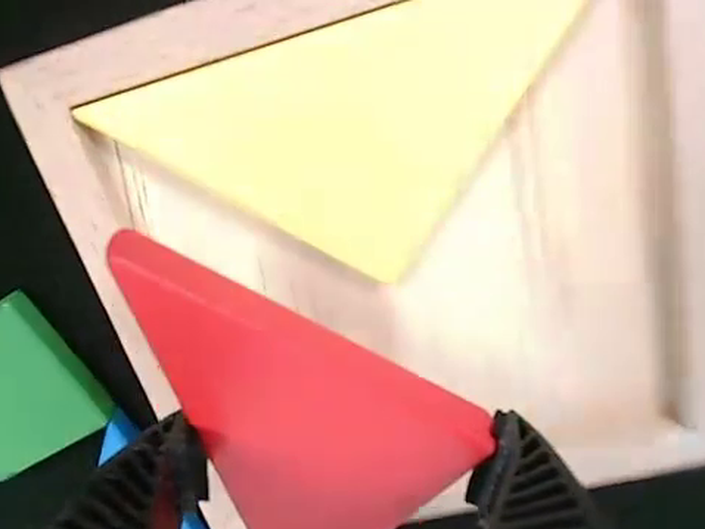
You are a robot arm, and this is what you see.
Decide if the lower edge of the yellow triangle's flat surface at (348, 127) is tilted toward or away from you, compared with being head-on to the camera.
Away.
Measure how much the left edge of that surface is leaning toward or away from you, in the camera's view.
Toward by 6°.
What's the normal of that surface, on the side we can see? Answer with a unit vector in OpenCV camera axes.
(0.10, 0.33, -0.94)
